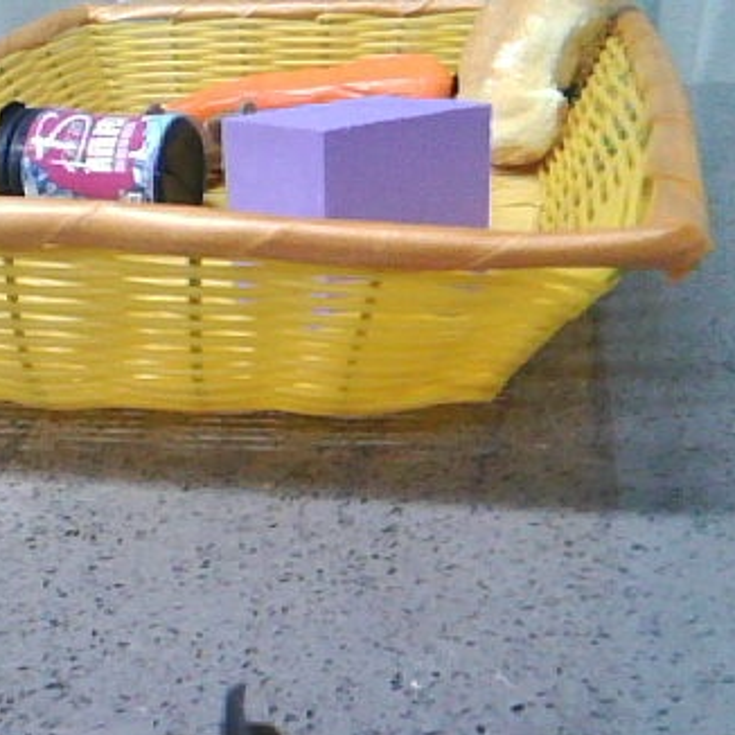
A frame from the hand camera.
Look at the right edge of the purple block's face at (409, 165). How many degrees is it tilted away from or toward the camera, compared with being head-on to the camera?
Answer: away by 36 degrees
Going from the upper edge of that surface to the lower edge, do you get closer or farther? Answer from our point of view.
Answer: farther
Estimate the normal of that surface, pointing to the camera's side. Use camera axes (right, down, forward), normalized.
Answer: (0.54, 0.31, -0.78)
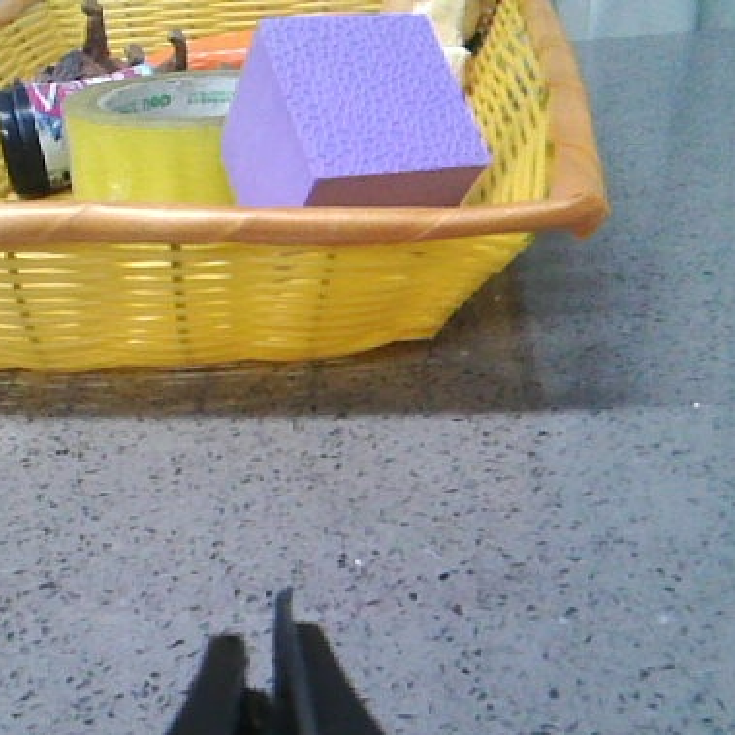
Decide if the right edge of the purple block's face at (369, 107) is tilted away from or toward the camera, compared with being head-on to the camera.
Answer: away
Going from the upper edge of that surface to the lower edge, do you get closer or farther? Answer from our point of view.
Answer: closer
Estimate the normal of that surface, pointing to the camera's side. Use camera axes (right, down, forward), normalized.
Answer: (0.32, -0.47, -0.82)
